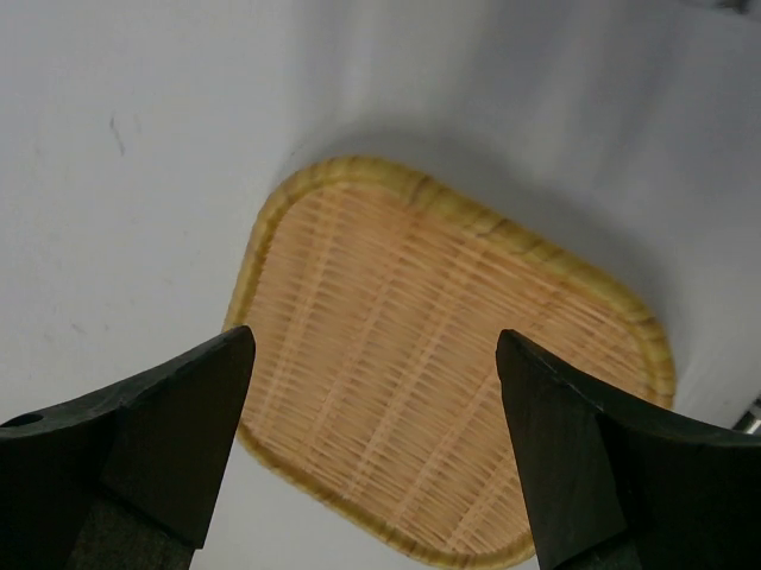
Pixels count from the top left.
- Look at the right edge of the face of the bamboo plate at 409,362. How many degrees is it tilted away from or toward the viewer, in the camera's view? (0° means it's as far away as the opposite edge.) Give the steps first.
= Normal (right, down, forward): (-0.33, 0.35, -0.87)
Result: Toward by 19 deg.
